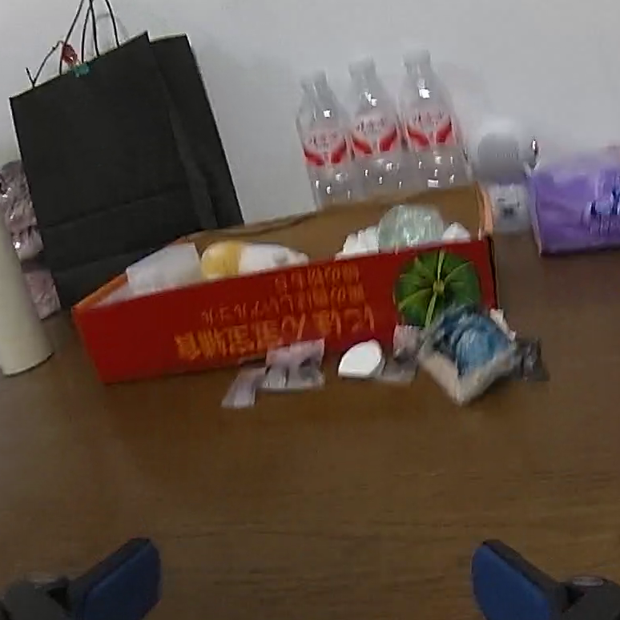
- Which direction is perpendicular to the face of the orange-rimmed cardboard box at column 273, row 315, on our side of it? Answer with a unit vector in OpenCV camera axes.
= [-0.22, 0.40, -0.89]
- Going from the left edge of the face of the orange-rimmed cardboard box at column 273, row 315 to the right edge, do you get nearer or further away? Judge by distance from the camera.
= Nearer.
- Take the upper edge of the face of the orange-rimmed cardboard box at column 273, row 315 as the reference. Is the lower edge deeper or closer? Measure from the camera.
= Deeper.
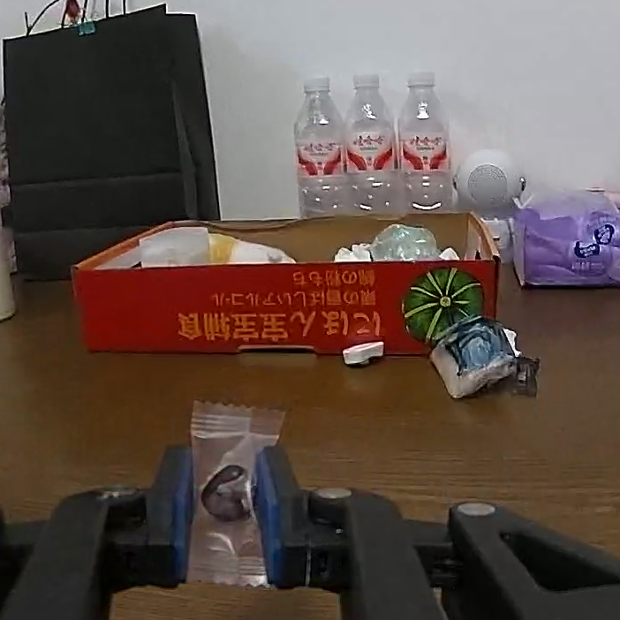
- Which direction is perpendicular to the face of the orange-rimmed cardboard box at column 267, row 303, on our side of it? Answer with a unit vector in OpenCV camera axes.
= [-0.15, 0.34, -0.93]
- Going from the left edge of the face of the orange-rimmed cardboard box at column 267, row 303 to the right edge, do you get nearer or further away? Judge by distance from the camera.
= Nearer.
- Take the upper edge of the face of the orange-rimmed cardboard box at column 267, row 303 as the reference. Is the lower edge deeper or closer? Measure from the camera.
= Deeper.
